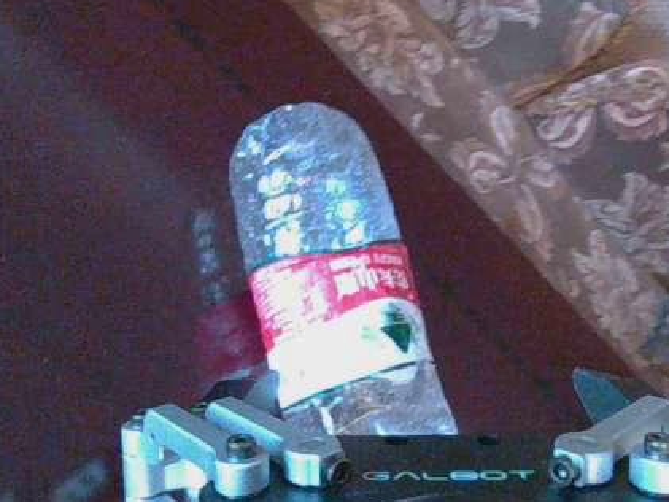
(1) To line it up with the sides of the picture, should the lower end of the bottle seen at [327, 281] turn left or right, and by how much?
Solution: Turn it left by 16°.
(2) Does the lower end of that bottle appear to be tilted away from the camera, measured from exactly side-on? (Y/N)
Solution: N
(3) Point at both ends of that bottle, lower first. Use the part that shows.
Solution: [378, 459] and [278, 107]
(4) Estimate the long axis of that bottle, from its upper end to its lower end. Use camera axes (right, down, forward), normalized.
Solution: x=0.27, y=0.91, z=-0.33
